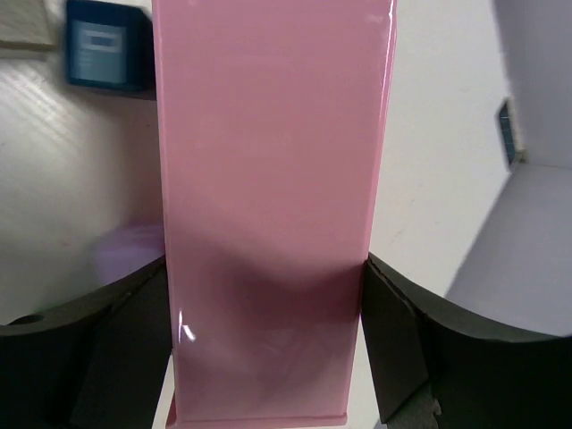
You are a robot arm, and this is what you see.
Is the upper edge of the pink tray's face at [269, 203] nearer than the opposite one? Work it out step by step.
Normal (right, down, forward): [0.12, 0.29, -0.95]
Result: yes
